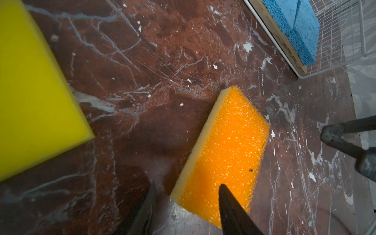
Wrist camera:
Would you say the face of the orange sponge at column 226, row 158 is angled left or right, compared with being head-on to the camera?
Right.
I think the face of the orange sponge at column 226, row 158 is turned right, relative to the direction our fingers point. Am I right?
Yes.
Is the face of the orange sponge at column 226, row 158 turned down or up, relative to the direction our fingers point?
Up.
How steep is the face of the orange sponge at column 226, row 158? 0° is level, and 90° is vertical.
2°.
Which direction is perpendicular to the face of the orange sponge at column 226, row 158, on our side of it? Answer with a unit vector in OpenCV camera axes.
(0.48, -0.16, -0.86)
